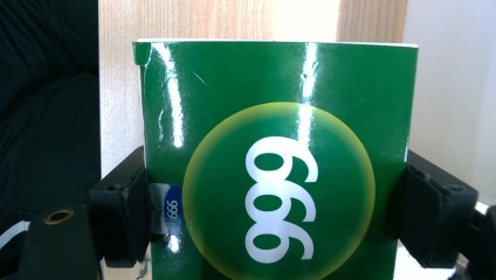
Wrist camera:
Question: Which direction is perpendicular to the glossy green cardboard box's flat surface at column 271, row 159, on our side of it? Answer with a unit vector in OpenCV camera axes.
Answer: x=0.02, y=0.18, z=-0.98

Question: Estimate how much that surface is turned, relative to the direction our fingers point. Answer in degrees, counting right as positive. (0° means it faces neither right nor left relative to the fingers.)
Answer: 1

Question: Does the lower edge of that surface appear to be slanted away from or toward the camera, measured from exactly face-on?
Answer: Away.

